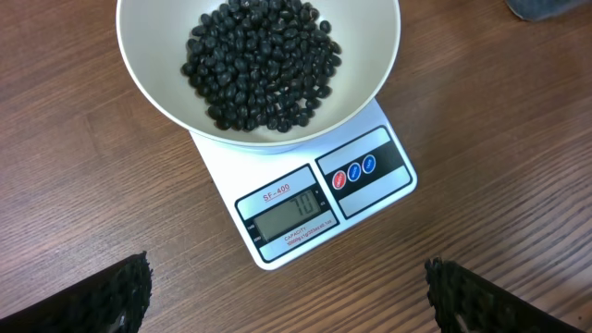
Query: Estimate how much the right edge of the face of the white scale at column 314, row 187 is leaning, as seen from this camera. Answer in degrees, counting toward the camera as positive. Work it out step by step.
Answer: Normal (right, down, forward): x=0.11, y=-0.08, z=-0.99
Result: -10
